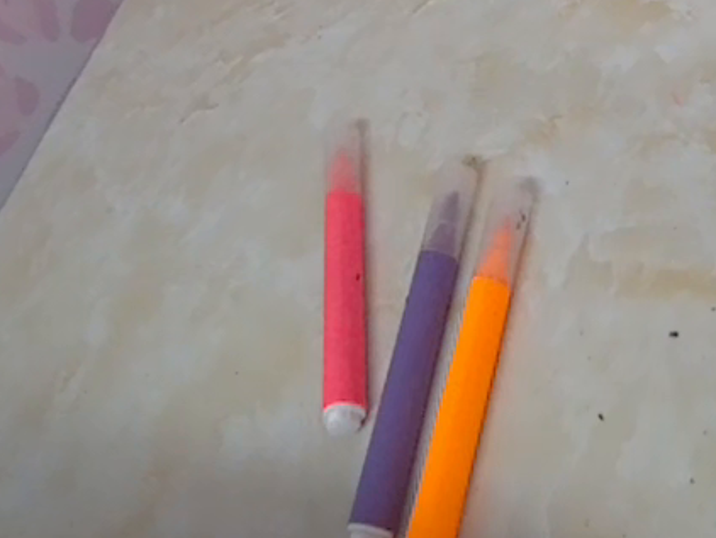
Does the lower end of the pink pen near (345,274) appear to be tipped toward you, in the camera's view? Yes
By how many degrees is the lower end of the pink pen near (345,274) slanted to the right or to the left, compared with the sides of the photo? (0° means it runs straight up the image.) 0 deg
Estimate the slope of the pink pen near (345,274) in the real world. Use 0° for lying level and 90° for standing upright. 2 deg
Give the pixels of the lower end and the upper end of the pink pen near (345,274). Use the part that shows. (345,434) and (345,123)
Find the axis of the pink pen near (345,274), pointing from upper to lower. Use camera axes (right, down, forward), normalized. x=0.03, y=0.79, z=-0.61
